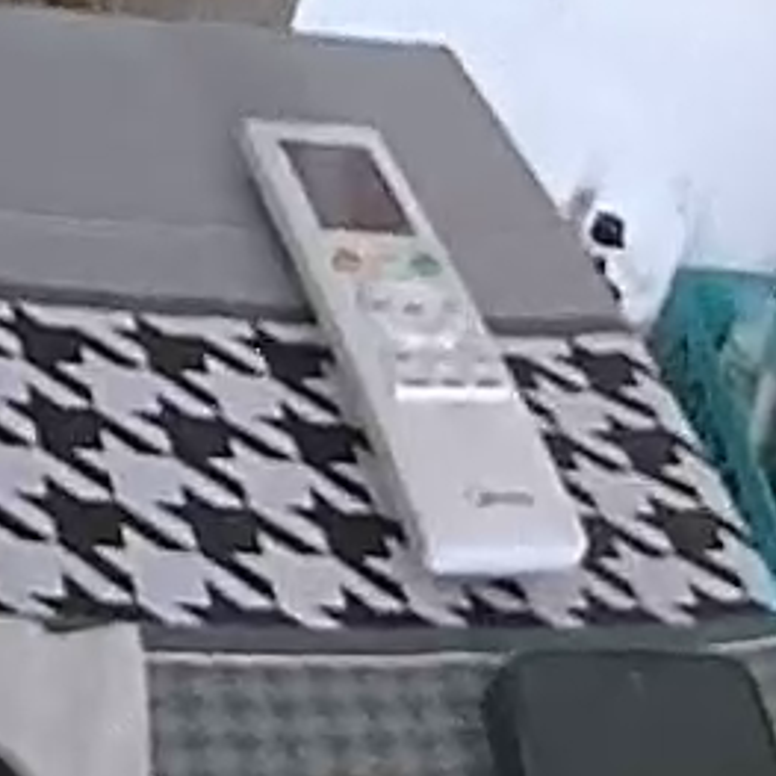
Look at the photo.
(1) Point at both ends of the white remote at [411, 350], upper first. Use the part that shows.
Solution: [284, 96] and [523, 609]
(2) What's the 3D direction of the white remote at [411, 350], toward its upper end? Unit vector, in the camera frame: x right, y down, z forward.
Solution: (-0.32, -0.64, 0.70)
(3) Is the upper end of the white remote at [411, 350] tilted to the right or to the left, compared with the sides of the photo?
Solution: to the left
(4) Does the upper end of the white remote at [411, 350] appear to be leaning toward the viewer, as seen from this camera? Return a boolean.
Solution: false
